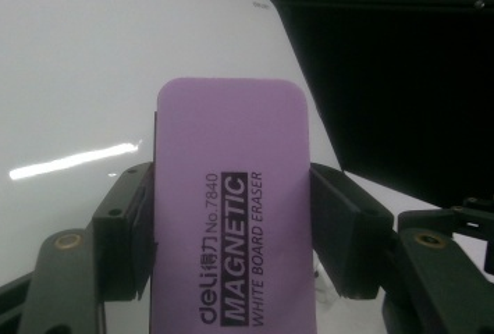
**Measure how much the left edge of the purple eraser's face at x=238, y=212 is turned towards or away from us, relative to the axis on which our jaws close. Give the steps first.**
Normal (right, down, forward): (0.17, -0.14, -0.98)
Line between the fingertips: (0.99, 0.01, 0.15)
Result: Towards us by 1 deg.

